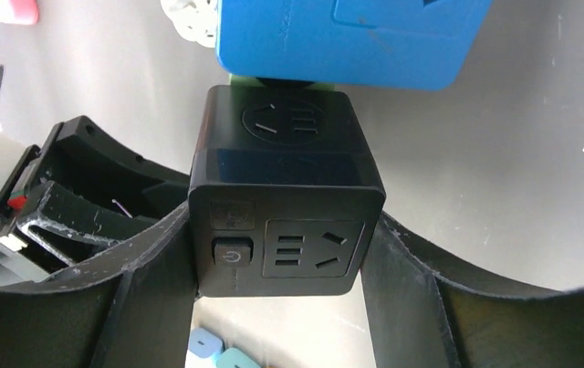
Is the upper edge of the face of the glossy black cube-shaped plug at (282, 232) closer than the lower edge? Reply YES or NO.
YES

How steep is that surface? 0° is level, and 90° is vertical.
44 deg.

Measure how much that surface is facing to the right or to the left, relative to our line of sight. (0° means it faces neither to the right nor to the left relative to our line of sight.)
5 deg right.

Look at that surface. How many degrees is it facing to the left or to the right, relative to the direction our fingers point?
4 deg right.

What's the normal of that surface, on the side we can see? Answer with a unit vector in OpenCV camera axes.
x=0.07, y=0.67, z=-0.74

